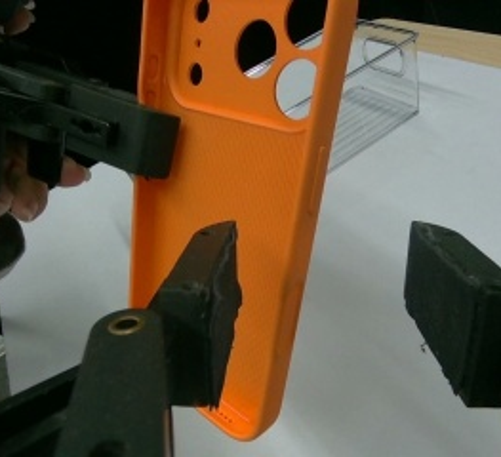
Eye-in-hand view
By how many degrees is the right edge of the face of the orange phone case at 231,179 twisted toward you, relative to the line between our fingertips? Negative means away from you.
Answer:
33
